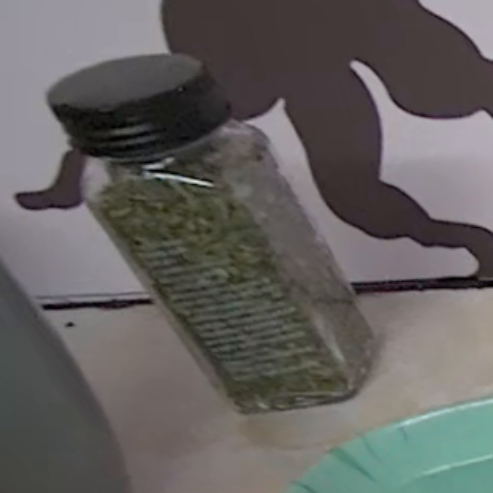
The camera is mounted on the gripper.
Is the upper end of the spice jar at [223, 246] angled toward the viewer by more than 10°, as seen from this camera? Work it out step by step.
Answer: Ends: upper [108, 61]; lower [323, 407]
Axis, lower to upper (right, down, forward): [-0.39, -0.85, -0.35]
Result: yes
